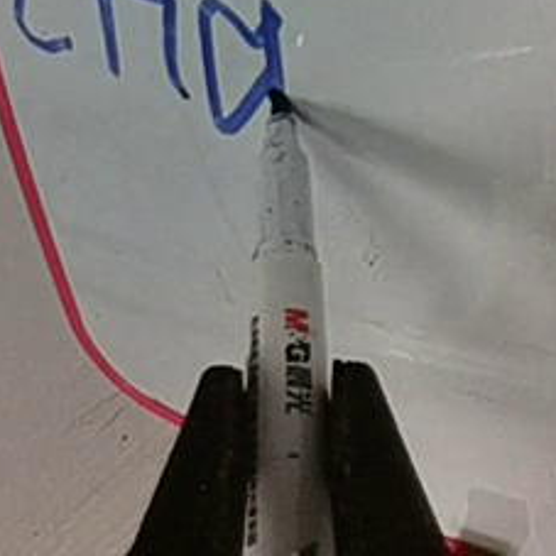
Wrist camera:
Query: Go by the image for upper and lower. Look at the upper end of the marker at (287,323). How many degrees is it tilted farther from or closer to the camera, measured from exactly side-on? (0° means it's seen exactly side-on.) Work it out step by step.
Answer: Ends: upper (283,91); lower (291,555)
Axis, lower to upper (right, down, forward): x=0.00, y=-0.75, z=0.66
Result: Farther by 42 degrees
